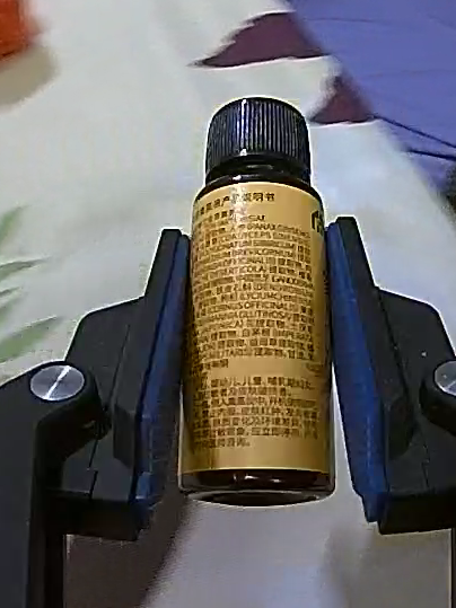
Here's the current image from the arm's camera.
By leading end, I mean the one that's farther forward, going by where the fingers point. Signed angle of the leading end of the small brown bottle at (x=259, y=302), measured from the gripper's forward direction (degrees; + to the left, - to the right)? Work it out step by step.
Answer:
Ends: upper (x=256, y=98); lower (x=263, y=504)
Axis, lower to upper (right, down, forward): x=0.01, y=-0.93, z=0.37
Fingers: x=0.03, y=-0.56, z=0.83
Result: 1
